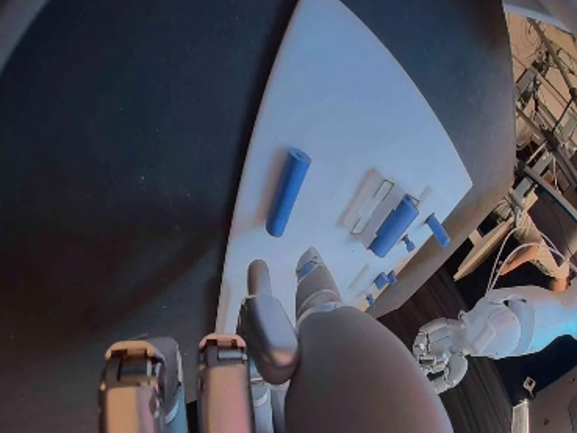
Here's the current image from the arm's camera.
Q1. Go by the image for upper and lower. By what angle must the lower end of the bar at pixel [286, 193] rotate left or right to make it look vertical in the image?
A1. Turn it 20 deg right

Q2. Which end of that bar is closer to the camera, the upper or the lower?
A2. The upper end

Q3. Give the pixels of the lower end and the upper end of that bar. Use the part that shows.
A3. [271, 235] and [302, 151]

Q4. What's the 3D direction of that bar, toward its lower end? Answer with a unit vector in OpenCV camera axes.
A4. [-0.37, 0.77, 0.52]

